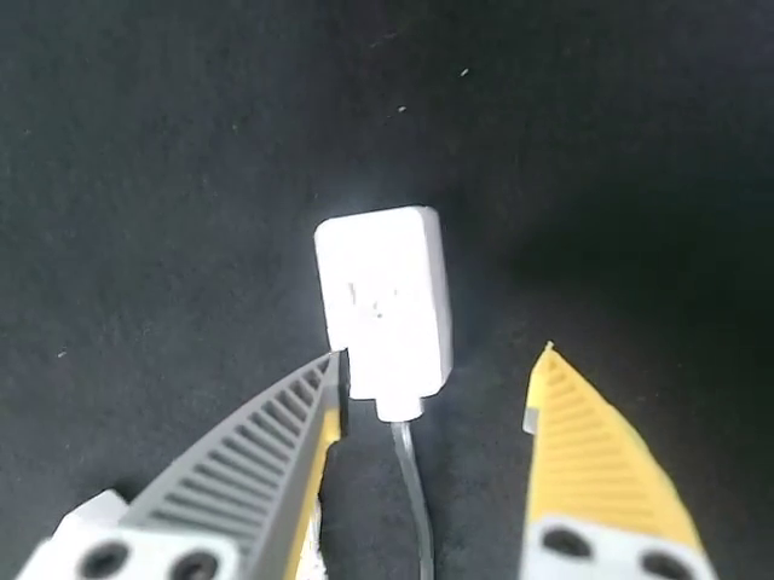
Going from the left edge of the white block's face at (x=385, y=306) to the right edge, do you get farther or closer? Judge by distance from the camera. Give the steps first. Normal (right, down, forward): (-0.24, 0.16, -0.96)
Result: Closer
